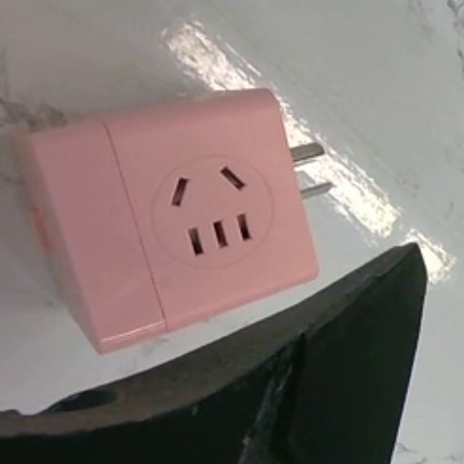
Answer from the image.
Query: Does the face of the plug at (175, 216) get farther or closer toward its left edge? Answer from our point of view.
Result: Closer.
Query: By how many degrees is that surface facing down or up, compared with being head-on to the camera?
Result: 7° down.
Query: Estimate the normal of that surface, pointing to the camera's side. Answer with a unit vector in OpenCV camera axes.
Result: x=0.26, y=0.13, z=-0.96
